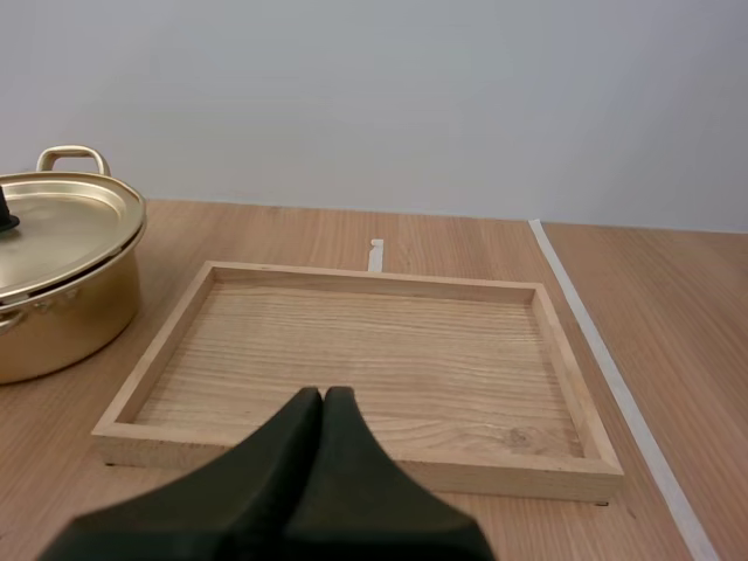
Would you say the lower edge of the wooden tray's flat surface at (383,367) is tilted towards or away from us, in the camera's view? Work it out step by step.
Normal (right, down, forward): [0.04, -0.81, -0.58]
Result: towards

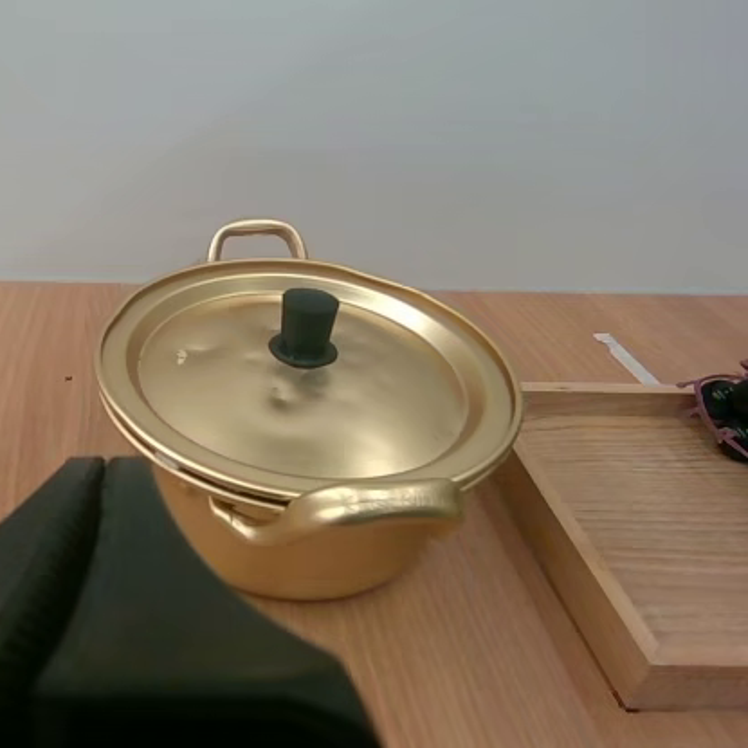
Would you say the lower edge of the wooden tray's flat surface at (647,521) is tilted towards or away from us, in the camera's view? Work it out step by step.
Normal (right, down, forward): [0.17, -0.82, -0.54]
Result: towards

